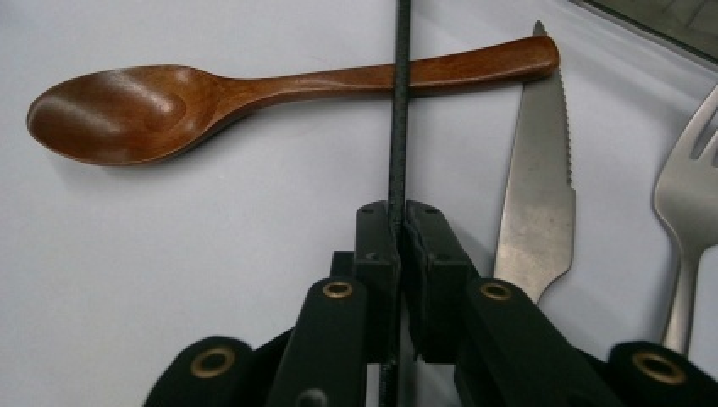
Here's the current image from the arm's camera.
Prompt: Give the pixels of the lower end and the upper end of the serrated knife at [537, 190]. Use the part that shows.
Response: [530, 302] and [543, 74]

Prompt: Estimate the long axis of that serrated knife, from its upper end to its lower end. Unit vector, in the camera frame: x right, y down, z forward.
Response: [-0.22, 0.91, -0.34]

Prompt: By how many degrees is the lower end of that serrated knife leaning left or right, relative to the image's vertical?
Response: 3° left.

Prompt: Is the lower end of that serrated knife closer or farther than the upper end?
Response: Closer.

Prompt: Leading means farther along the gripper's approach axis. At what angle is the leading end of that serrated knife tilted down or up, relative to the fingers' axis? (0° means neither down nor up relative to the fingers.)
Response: 53° up.

